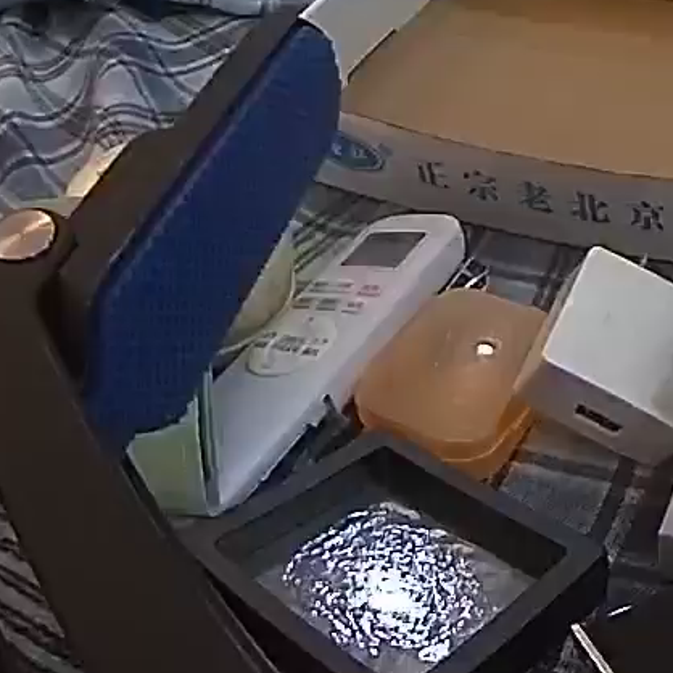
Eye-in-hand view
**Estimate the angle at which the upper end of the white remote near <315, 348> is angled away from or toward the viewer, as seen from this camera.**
Away by 31 deg.

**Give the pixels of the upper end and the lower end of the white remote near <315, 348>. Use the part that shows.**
<440, 206> and <192, 486>

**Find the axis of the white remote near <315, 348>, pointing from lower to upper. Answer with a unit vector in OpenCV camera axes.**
x=0.55, y=-0.65, z=0.52

